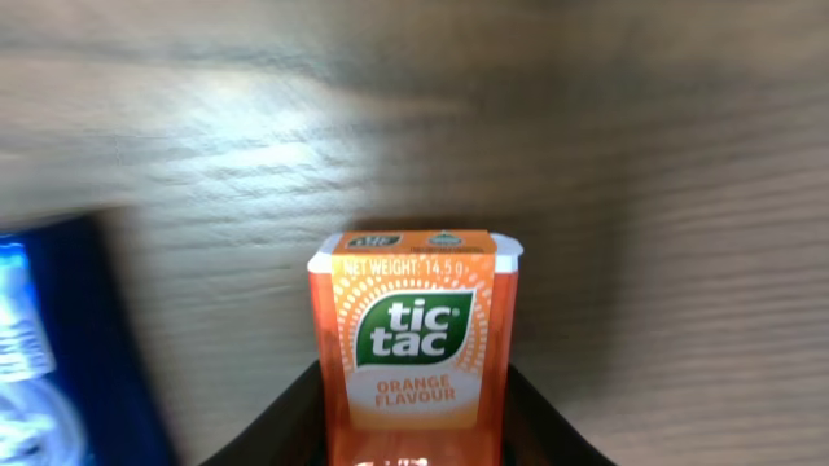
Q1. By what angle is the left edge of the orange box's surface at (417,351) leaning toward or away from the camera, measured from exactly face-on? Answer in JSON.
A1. {"direction": "toward", "degrees": 3}

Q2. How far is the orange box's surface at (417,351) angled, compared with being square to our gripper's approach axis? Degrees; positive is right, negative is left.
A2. 5

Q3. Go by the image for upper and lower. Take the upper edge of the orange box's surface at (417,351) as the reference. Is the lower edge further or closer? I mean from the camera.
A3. Further

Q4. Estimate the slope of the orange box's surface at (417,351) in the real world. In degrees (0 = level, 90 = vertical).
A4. 3°

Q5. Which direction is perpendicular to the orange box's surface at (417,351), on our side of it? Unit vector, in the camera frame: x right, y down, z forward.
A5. (0.04, 0.21, -0.98)

